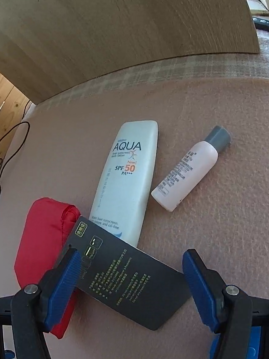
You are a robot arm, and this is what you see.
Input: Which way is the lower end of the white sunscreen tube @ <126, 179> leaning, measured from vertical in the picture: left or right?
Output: left
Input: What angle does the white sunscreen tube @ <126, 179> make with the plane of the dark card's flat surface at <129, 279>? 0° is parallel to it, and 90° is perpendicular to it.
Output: 7 degrees
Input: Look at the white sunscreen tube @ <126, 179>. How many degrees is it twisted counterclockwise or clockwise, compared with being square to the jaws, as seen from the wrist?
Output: 13 degrees clockwise
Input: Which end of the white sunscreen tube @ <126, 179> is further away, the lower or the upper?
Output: upper
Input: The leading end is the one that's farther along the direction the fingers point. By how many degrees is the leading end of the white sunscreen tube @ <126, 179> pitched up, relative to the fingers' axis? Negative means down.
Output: 61
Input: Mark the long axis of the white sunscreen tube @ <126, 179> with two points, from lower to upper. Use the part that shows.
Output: <112, 242> and <141, 117>
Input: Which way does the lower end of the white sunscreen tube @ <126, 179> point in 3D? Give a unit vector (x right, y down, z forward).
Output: [-0.20, 0.91, -0.35]
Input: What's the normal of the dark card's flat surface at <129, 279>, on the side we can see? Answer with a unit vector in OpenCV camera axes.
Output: [-0.16, -0.27, -0.95]
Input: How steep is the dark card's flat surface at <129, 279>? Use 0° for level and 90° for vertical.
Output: 24 degrees
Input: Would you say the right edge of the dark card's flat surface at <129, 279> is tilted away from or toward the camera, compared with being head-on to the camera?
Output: toward
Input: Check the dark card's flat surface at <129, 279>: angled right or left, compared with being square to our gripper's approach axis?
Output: left
